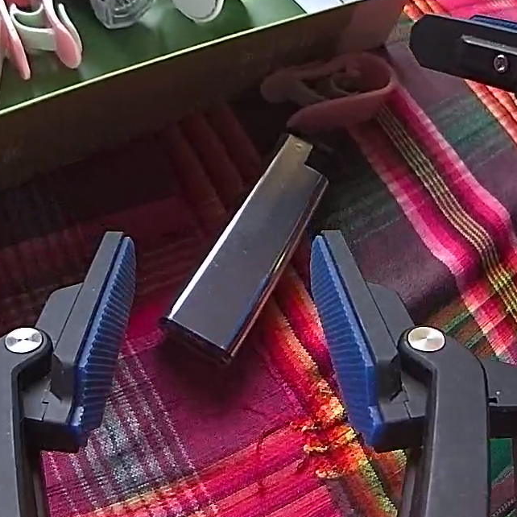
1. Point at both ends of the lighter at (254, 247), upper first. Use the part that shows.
(314, 145) and (191, 347)
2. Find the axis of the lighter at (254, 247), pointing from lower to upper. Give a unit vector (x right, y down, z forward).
[0.45, -0.78, 0.44]
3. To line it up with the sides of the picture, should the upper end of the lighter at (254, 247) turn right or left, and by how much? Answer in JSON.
{"turn": "left", "degrees": 31}
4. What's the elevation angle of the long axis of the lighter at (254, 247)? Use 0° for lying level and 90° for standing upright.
1 deg
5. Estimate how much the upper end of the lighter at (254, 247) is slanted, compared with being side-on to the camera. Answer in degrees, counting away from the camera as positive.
29
